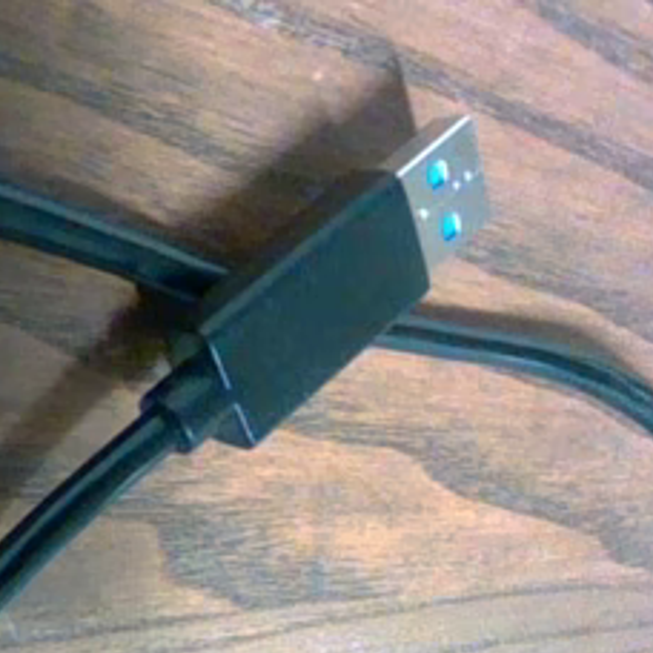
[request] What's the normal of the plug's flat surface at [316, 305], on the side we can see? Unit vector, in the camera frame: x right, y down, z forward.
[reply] x=0.74, y=0.08, z=-0.67
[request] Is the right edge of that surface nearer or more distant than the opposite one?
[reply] more distant
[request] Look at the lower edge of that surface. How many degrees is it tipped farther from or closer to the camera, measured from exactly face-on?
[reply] farther from the camera by 5°
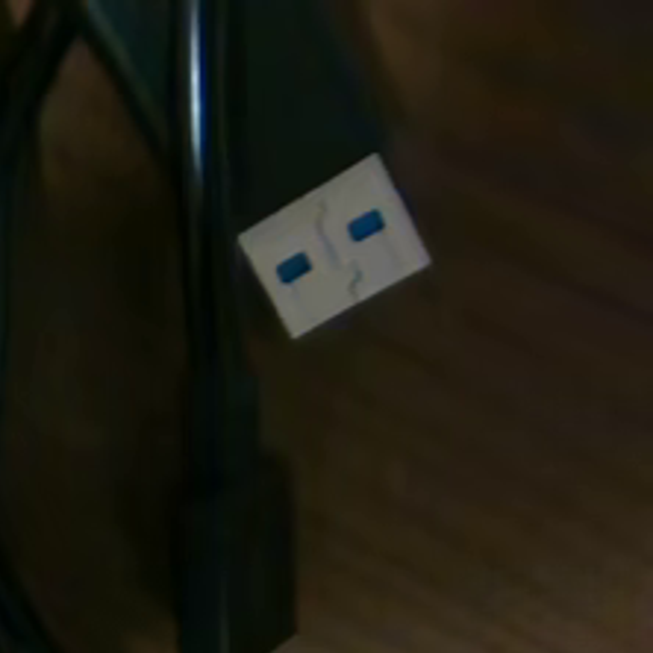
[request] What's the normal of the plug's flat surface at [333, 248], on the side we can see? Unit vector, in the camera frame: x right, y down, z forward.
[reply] x=0.34, y=0.17, z=-0.93
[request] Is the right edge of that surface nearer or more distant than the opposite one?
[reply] more distant
